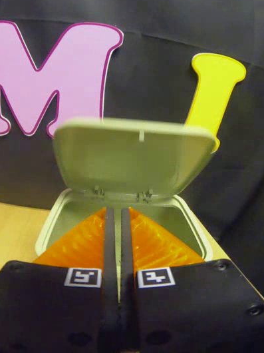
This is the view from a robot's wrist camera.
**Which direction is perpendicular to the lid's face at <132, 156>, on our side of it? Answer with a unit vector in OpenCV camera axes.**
[0.01, 0.86, -0.51]

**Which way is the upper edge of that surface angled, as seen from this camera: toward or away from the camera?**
toward the camera

